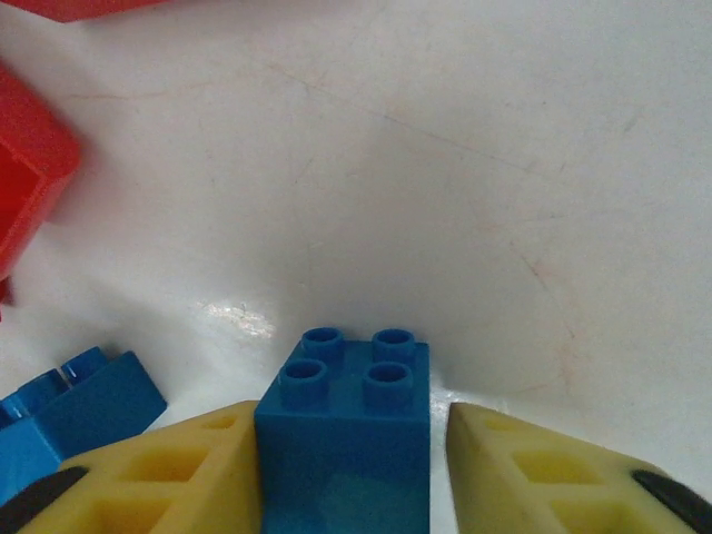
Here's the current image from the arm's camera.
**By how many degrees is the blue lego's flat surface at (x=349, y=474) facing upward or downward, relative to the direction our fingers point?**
15 deg up

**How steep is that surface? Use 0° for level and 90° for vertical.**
3 deg

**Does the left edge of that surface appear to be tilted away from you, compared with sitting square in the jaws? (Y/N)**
Y

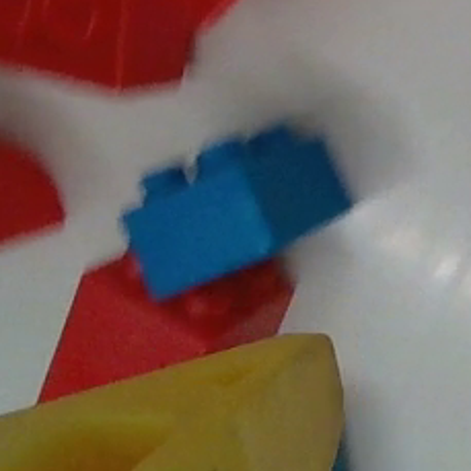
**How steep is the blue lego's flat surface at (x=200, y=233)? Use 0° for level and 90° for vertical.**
2 deg

